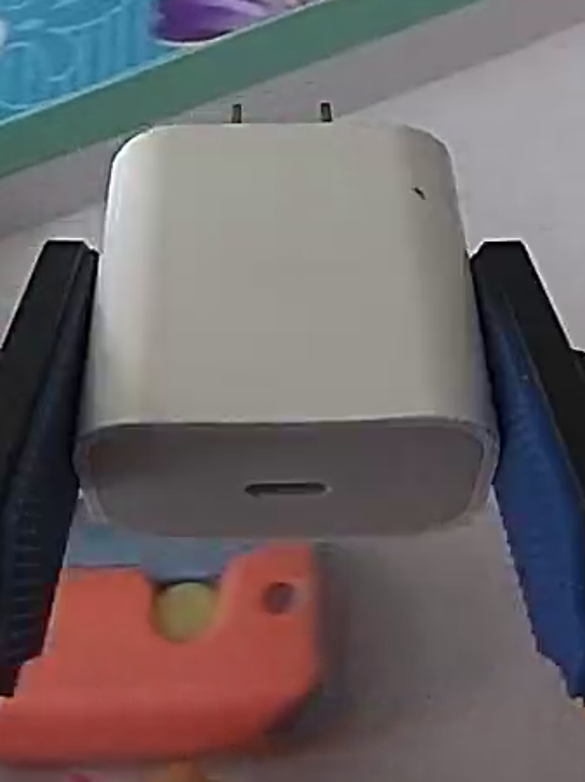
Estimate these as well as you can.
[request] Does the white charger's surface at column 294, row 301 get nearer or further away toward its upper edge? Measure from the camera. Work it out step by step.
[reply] Normal (right, down, forward): x=-0.01, y=-0.51, z=-0.86
Result: further away
